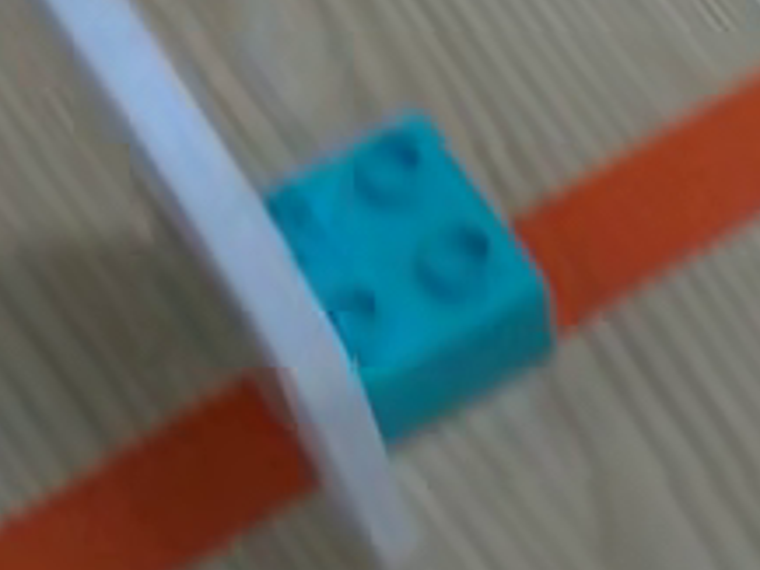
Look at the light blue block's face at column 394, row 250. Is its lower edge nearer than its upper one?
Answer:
Yes
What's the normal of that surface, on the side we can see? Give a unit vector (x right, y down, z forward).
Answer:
x=-0.15, y=-0.45, z=-0.88
